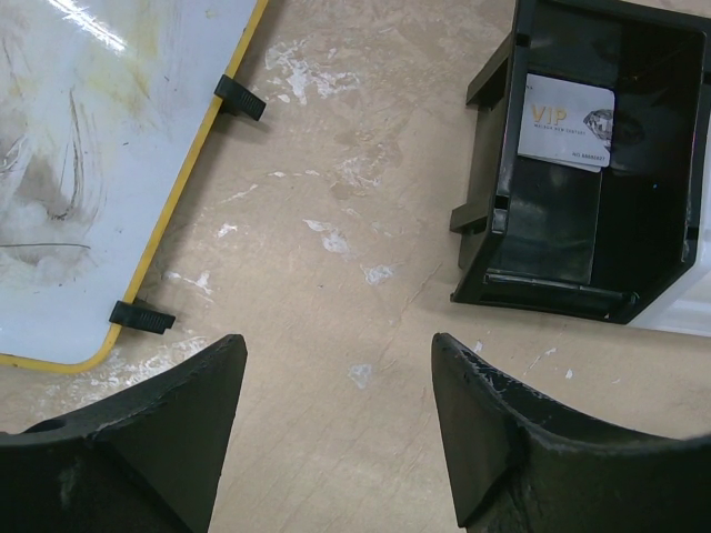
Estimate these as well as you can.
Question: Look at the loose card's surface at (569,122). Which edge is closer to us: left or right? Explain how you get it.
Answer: Normal (right, down, forward): [0.07, 0.02, -1.00]
Result: The left edge.

